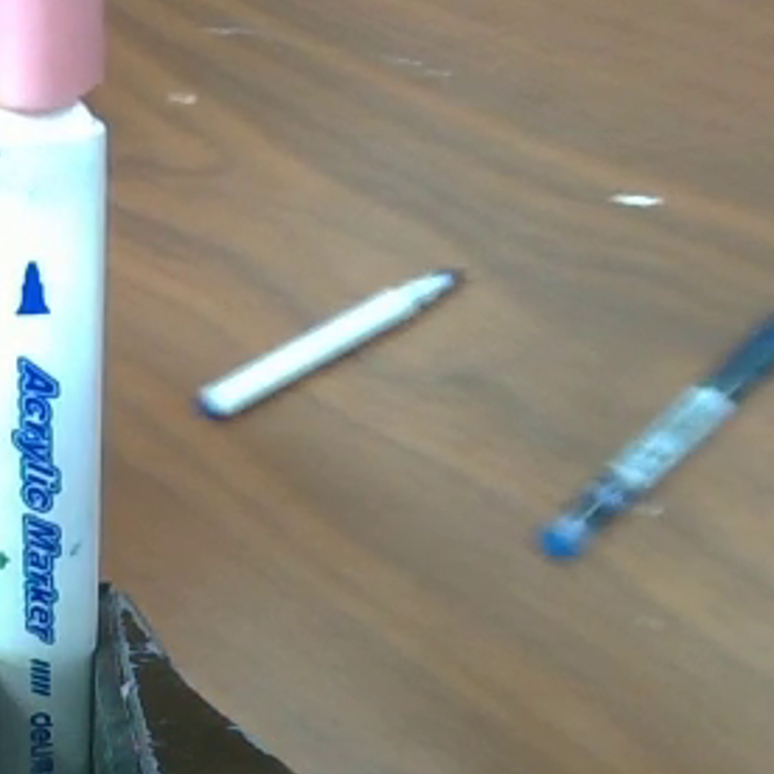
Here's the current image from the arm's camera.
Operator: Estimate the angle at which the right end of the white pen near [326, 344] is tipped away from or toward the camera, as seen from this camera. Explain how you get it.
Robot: Ends: right [459, 273]; left [201, 410]
Axis, left to right (right, down, forward): x=0.89, y=-0.46, z=-0.04
Result: Toward the camera by 4°.
